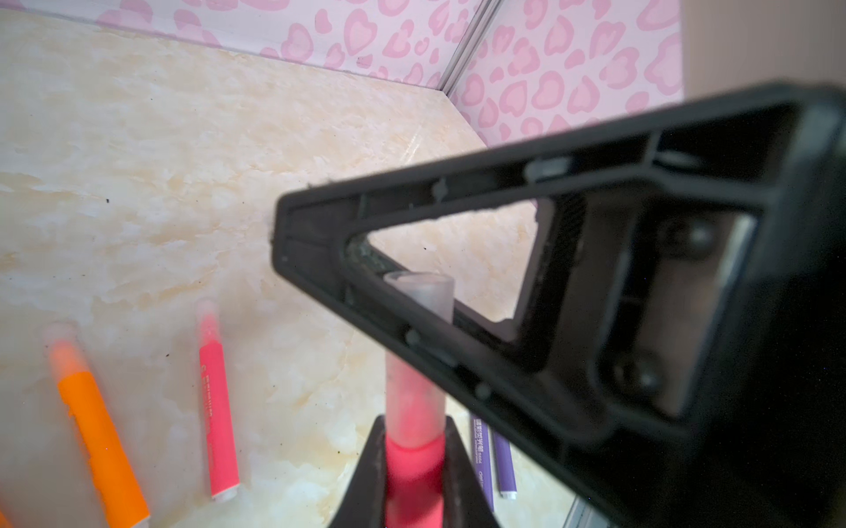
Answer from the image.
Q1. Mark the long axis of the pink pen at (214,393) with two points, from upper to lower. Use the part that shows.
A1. (205,298) and (225,501)

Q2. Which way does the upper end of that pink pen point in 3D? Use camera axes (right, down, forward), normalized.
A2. (-0.41, -0.80, 0.43)

